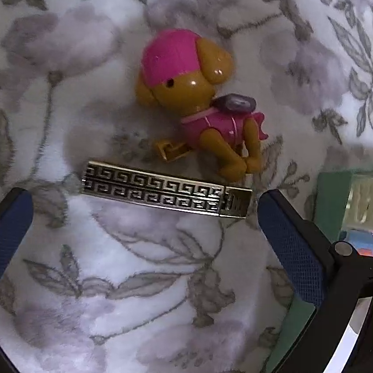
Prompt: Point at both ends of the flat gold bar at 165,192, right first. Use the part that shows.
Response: 250,205 and 81,174

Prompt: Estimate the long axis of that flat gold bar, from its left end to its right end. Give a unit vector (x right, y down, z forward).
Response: (0.95, 0.17, 0.27)

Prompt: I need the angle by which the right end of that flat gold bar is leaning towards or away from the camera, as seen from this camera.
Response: 13° away from the camera

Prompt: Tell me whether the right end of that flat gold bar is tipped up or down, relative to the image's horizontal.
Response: down

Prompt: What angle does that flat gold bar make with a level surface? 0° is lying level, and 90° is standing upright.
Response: 0°

